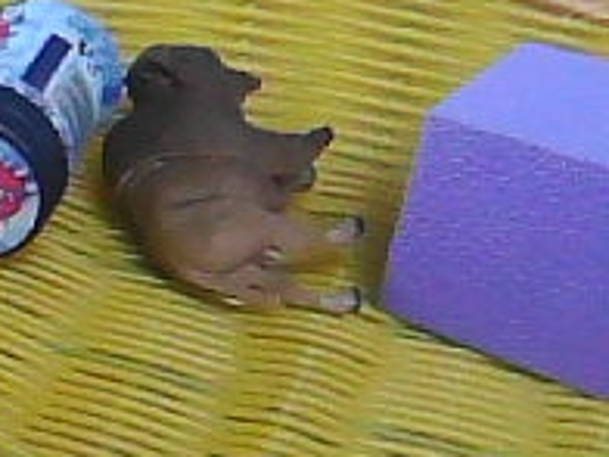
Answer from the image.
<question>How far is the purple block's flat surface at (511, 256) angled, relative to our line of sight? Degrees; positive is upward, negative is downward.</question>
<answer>-26</answer>
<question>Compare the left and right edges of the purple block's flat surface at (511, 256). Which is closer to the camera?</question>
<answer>Right</answer>
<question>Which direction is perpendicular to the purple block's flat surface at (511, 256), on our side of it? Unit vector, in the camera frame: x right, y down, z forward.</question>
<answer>(-0.41, 0.40, -0.82)</answer>
